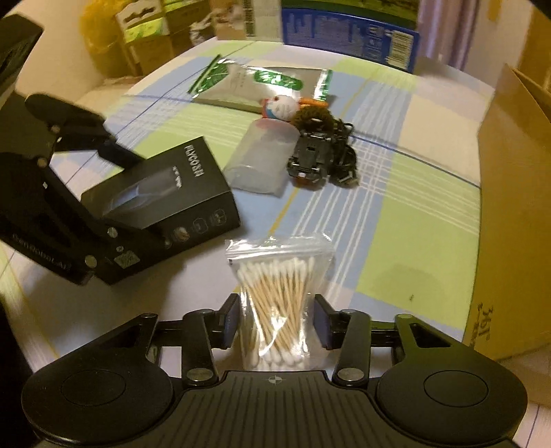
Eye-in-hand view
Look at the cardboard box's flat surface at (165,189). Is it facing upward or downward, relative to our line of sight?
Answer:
Upward
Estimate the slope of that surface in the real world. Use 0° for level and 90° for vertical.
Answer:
2°
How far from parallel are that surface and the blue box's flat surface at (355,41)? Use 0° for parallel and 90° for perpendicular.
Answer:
89°
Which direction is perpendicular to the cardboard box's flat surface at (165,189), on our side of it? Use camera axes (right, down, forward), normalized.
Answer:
[-0.04, -0.59, -0.81]
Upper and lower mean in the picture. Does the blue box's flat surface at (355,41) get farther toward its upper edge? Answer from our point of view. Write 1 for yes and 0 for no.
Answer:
0
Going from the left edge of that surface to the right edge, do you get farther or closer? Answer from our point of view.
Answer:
Closer
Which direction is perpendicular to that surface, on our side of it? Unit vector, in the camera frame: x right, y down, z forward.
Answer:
[-0.49, 0.72, -0.49]
